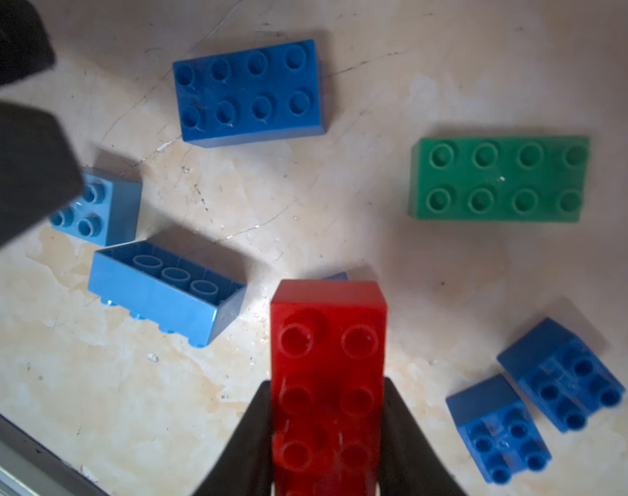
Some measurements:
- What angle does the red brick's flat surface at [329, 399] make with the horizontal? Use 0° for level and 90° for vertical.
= 7°
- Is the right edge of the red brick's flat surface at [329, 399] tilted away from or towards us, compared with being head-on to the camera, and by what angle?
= 0°
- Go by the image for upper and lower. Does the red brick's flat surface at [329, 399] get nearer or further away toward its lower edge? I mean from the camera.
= further away
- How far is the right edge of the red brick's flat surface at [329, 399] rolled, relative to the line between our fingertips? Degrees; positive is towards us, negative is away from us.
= 1
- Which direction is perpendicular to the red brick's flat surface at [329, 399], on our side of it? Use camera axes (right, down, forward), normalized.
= [-0.05, 0.10, -0.99]
